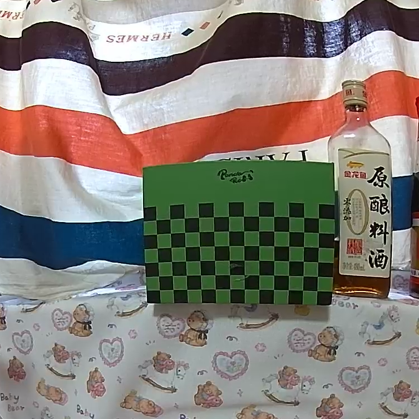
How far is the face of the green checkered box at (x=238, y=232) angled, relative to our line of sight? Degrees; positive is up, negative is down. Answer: 0
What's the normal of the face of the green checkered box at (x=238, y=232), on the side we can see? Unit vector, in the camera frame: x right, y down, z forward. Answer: [-0.15, -0.06, -0.99]
